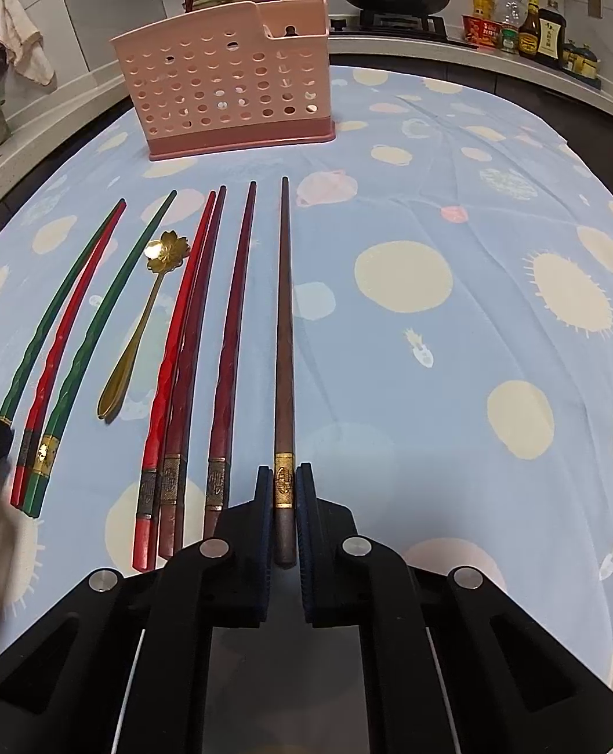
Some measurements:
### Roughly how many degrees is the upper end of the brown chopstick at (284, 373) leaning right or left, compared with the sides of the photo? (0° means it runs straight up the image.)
0 deg

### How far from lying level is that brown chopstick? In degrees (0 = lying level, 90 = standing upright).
2 deg

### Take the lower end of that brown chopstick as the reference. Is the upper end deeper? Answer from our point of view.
Yes

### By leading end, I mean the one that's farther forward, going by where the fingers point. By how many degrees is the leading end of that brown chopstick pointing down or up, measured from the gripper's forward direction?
Up by 45 deg

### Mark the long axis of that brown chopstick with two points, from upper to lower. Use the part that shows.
(285, 177) and (285, 569)

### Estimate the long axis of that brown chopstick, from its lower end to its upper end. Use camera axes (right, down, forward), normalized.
[-0.03, -0.84, 0.54]

